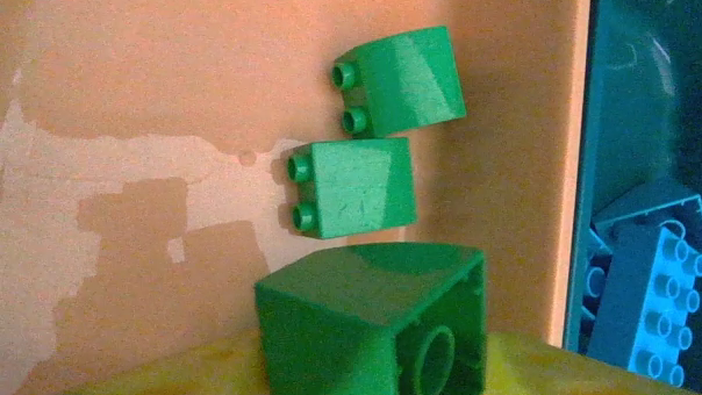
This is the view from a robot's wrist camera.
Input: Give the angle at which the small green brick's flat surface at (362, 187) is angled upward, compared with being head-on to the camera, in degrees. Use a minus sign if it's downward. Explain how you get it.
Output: Normal (right, down, forward): (0.43, -0.01, -0.90)
Result: 2
